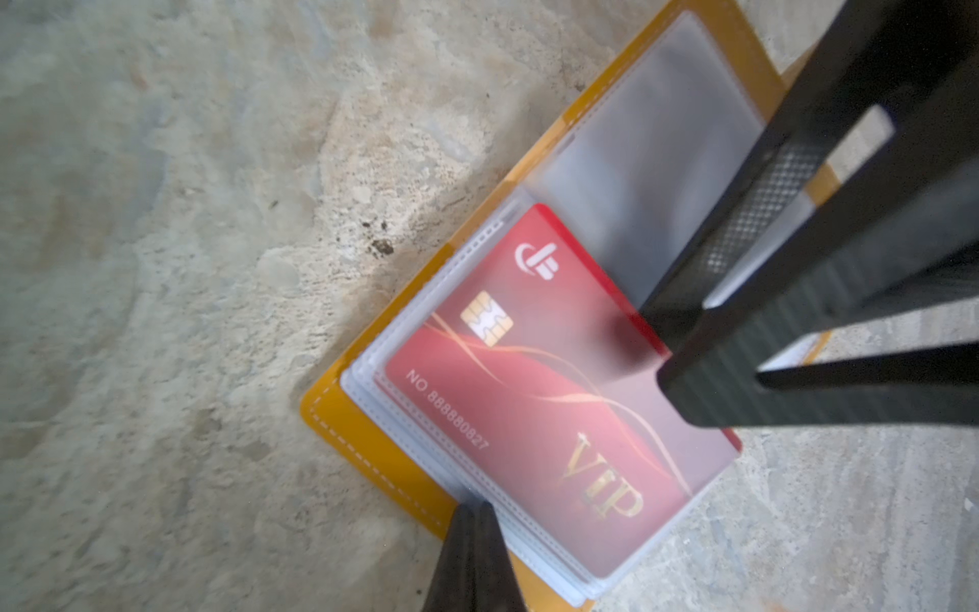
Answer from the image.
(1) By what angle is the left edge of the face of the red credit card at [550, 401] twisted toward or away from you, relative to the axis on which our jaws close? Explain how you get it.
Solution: Normal (right, down, forward): [0.13, 0.03, -0.99]
Line between the fingertips: [1.00, 0.00, 0.06]
Result: Toward me by 4 degrees
